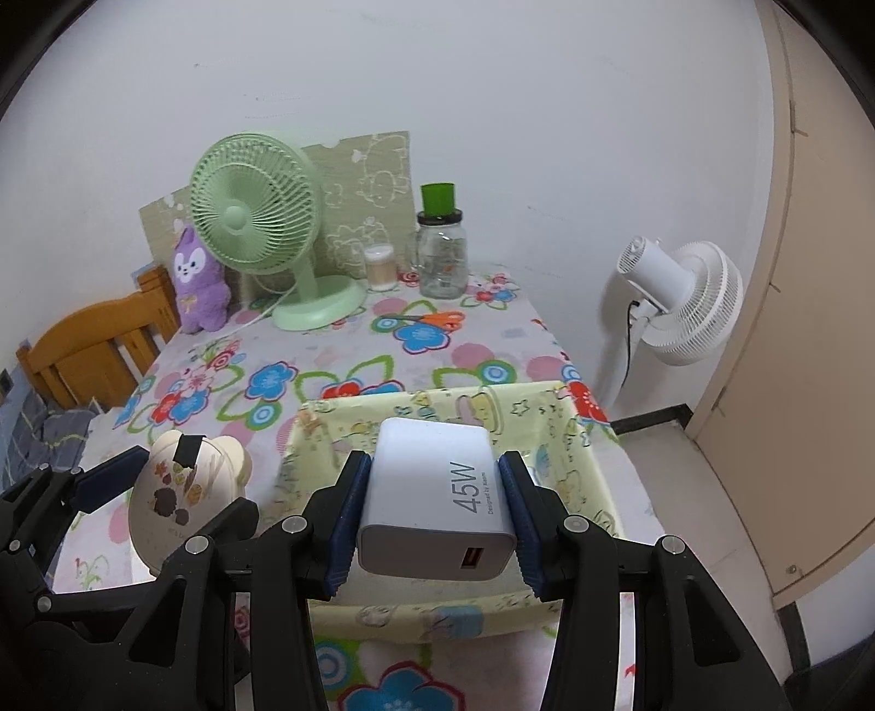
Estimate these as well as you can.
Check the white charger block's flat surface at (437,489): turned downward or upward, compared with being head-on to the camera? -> up
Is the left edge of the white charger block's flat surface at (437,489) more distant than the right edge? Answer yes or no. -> no
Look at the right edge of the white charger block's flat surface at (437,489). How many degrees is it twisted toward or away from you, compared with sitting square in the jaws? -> away by 8°
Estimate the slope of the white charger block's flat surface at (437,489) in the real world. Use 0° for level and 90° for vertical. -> 20°
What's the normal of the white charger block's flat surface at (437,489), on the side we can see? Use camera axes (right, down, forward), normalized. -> [0.14, -0.92, -0.36]
